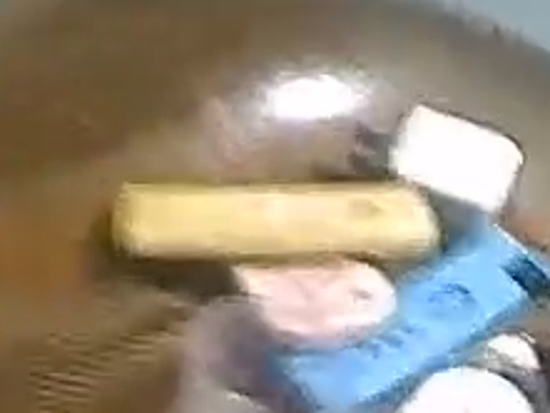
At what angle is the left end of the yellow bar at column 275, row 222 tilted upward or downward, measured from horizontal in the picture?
0°.
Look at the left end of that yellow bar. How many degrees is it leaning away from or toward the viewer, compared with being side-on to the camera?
Toward the viewer by 5°.
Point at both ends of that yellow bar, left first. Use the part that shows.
column 113, row 220 and column 438, row 218
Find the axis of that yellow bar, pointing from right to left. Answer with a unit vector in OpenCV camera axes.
x=-1.00, y=0.01, z=-0.09
